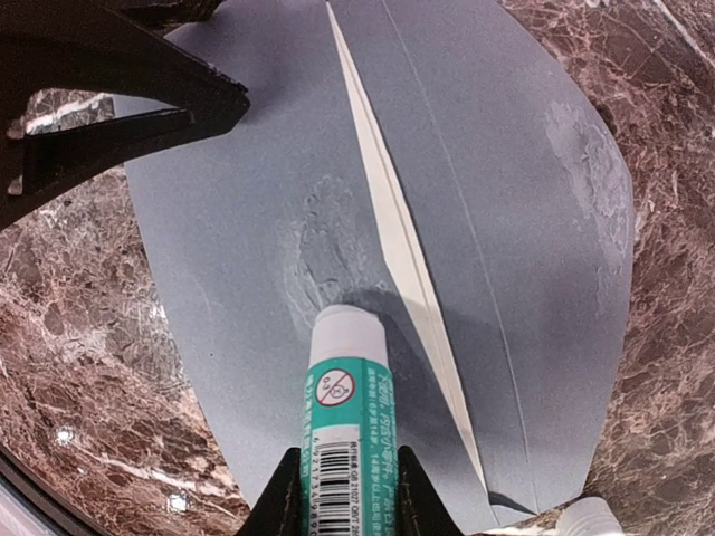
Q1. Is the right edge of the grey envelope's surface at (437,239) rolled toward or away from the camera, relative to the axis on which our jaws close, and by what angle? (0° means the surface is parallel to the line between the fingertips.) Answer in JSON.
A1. {"direction": "toward", "degrees": 9}

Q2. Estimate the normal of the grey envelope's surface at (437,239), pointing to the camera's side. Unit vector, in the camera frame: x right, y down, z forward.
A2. (-0.14, 0.10, -0.98)

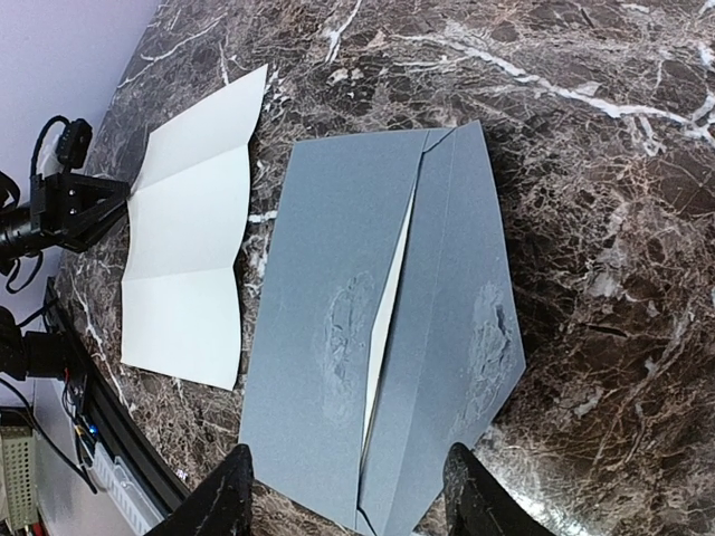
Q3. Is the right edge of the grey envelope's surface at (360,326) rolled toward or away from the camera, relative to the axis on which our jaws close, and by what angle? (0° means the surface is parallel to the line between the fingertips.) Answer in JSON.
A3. {"direction": "toward", "degrees": 31}

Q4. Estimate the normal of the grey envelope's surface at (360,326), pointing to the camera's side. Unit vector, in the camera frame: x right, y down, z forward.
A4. (-0.51, -0.17, -0.85)

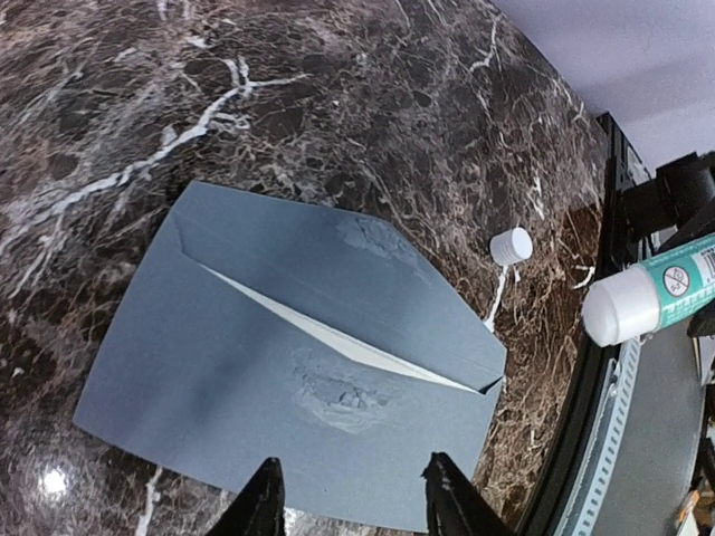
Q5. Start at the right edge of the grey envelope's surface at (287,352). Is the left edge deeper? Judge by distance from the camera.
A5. No.

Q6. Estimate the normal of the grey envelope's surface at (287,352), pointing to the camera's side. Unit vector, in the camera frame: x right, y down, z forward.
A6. (0.44, -0.24, -0.87)

